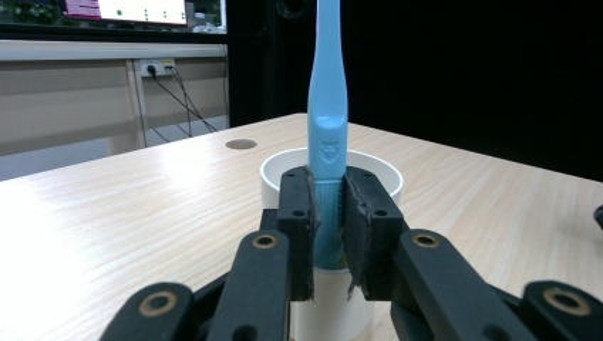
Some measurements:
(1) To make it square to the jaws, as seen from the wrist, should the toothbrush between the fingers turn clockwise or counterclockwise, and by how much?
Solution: Turn it 1 degree CW.
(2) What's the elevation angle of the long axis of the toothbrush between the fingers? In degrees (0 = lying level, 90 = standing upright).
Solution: 70 degrees.
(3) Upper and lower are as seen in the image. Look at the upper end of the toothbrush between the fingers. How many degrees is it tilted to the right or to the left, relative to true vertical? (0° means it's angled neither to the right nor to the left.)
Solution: 6 degrees left.
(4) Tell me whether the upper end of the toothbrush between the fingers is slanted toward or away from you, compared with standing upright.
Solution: Away.
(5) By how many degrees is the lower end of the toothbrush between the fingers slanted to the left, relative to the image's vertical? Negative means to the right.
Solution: -1
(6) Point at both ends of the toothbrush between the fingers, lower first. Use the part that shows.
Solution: (329, 269) and (326, 0)
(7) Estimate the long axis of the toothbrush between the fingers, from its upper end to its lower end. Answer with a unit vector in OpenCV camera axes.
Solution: (0.02, 1.00, 0.08)
